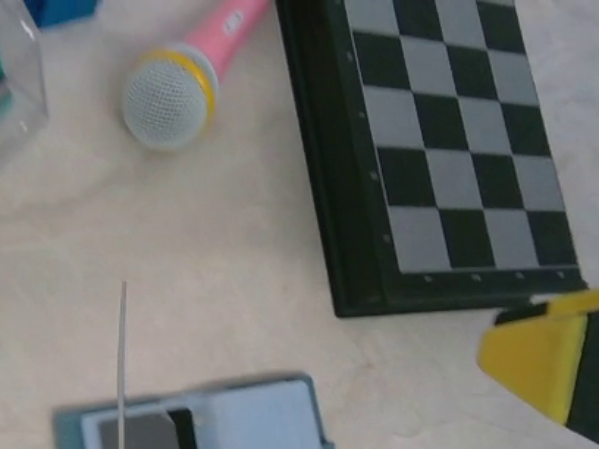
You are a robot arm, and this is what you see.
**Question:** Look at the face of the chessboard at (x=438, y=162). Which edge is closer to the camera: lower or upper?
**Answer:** Lower

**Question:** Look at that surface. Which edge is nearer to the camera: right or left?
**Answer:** Left

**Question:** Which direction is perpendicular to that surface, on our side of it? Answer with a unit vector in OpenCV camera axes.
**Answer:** x=0.57, y=-0.36, z=-0.74

